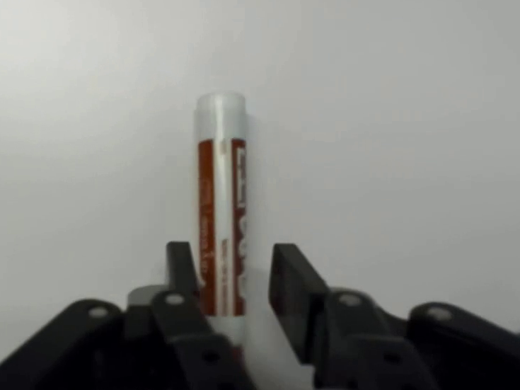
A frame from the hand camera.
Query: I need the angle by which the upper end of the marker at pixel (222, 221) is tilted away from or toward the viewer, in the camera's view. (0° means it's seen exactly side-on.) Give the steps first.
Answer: Ends: upper (220, 92); lower (225, 350)
Axis, lower to upper (right, down, forward): x=-0.03, y=-1.00, z=0.08
Result: Away by 2°
